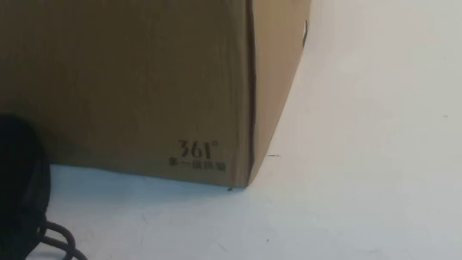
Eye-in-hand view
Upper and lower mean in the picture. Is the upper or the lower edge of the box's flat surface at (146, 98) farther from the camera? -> lower
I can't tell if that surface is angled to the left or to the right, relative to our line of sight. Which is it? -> left
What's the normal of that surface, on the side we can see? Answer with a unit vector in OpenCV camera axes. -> x=-0.26, y=0.66, z=-0.71
